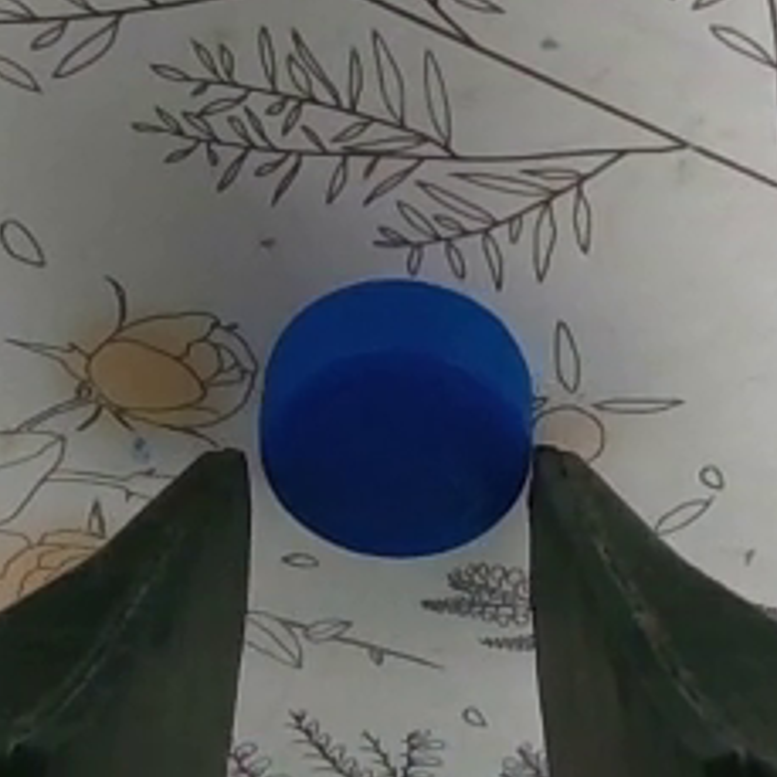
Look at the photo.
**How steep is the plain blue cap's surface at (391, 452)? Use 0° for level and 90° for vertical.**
3 degrees

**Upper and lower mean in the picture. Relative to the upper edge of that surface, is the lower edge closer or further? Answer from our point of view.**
further

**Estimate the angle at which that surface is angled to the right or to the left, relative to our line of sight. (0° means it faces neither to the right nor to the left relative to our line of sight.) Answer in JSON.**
{"direction": "none", "degrees": 0}

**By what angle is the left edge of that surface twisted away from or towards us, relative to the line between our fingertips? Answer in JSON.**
{"direction": "towards", "degrees": 1}

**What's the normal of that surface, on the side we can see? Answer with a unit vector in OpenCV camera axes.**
[0.00, 0.55, -0.83]

